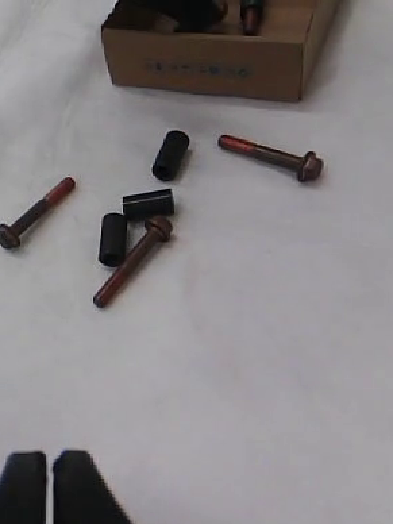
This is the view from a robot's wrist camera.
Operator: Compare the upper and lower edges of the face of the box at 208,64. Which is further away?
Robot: the lower edge
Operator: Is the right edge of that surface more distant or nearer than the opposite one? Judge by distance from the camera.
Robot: nearer
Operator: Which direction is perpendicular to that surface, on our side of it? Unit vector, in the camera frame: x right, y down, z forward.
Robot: x=-0.36, y=0.75, z=-0.56
